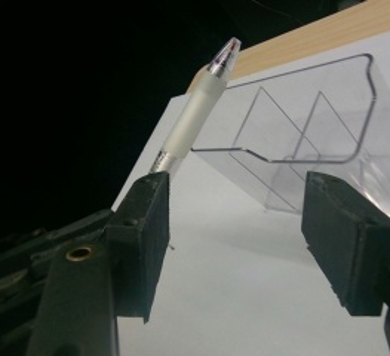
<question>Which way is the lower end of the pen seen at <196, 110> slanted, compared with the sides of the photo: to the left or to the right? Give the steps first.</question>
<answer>Ends: lower <159, 176>; upper <237, 39>
Result: to the left</answer>
